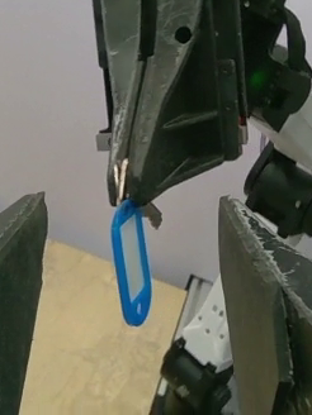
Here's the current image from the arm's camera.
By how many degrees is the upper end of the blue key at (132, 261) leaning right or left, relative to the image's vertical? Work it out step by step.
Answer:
Ends: upper (125, 200); lower (138, 325)
Result: Left by 6°
